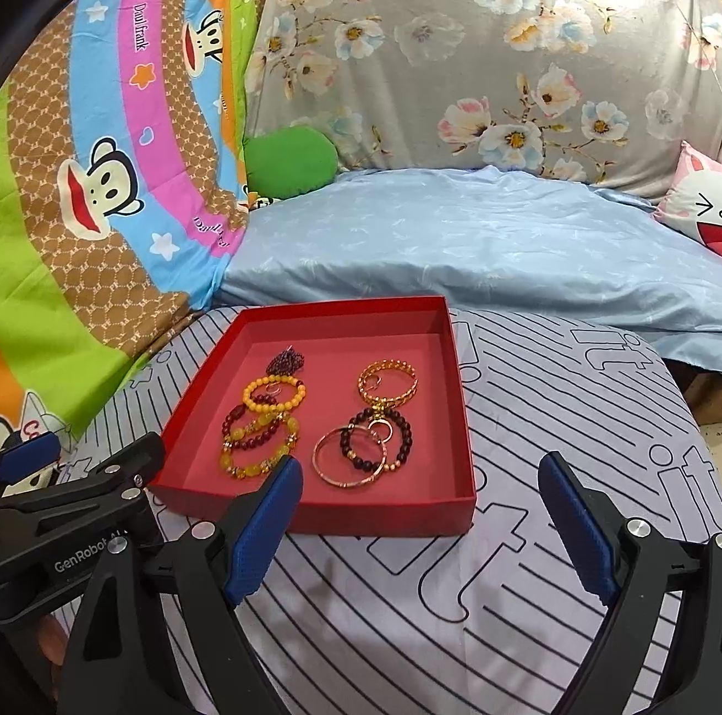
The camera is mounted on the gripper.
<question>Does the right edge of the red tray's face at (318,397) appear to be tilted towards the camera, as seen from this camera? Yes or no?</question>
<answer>yes</answer>
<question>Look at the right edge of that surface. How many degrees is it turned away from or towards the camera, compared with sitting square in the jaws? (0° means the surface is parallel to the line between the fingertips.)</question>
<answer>towards by 2°</answer>
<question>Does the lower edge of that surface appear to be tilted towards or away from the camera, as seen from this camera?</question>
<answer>towards</answer>
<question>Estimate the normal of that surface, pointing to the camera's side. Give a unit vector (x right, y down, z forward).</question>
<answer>[-0.14, -0.79, -0.60]</answer>
